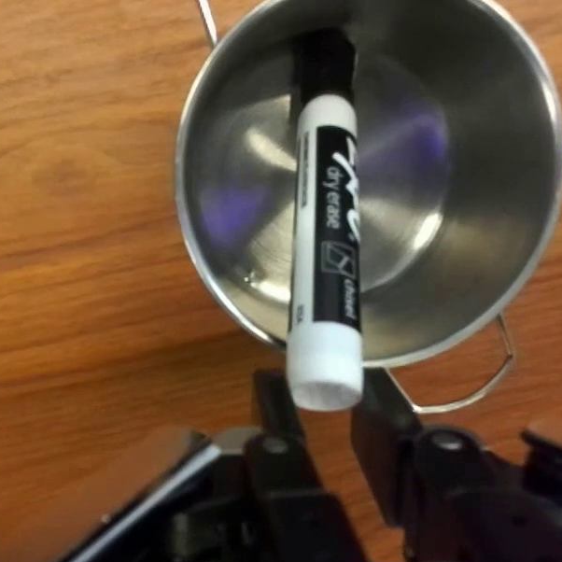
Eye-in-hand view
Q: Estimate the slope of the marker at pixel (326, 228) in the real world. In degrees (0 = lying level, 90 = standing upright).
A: 38 deg
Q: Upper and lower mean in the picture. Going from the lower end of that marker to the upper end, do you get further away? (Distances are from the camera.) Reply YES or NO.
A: YES
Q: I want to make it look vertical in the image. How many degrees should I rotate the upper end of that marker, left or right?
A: turn it 1 deg left
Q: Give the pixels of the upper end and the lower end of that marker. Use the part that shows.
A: (329, 29) and (324, 411)
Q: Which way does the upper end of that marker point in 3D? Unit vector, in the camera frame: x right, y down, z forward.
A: (0.03, -0.87, 0.49)
